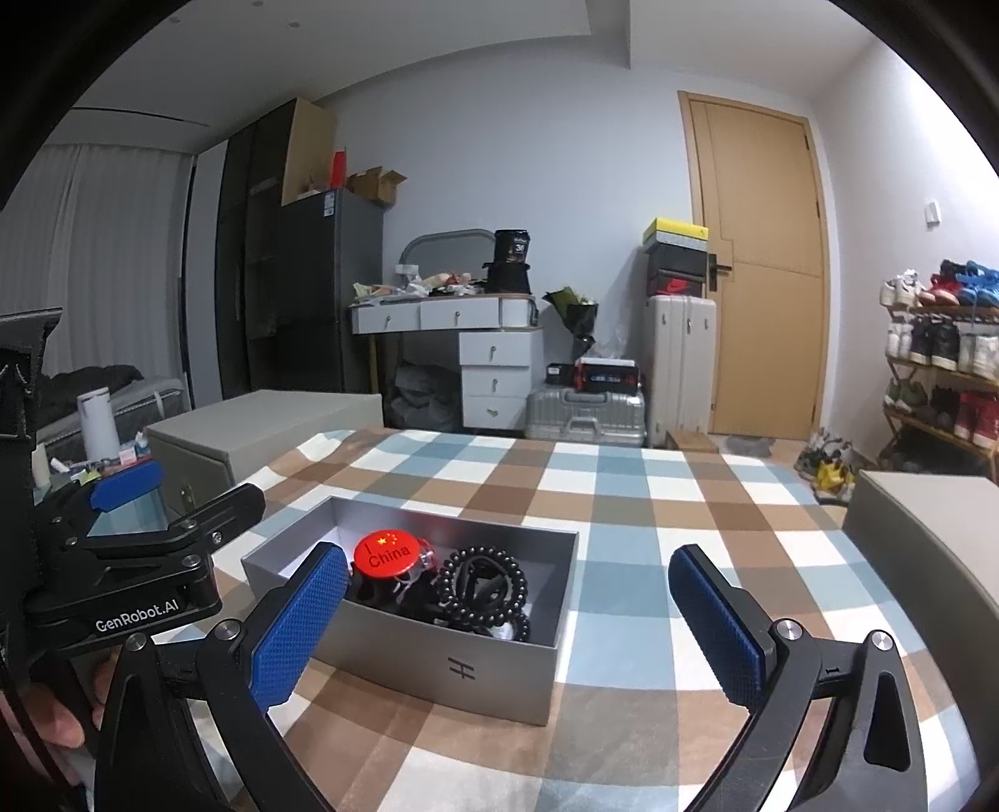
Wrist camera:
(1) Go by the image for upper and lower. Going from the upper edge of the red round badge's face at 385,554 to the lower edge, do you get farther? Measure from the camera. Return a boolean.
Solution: False
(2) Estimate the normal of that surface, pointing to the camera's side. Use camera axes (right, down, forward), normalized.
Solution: (0.01, -0.91, -0.42)
